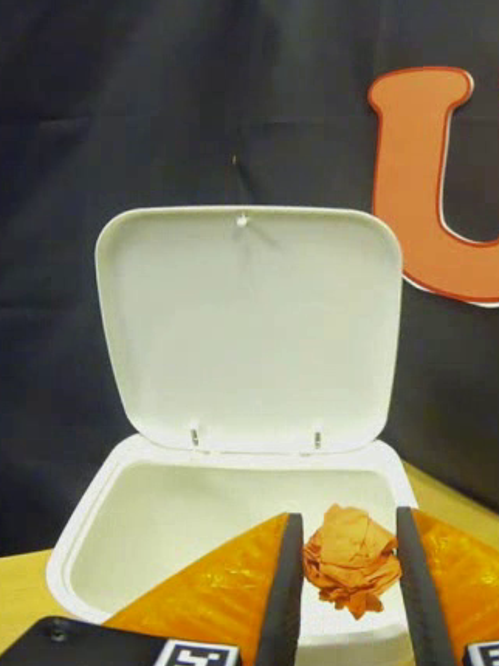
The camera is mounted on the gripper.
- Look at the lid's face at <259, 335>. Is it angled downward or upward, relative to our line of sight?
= downward
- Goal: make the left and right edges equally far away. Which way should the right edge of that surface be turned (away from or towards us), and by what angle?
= turn it 5° away from us
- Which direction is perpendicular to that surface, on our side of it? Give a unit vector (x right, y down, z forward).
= [-0.10, 0.44, -0.89]
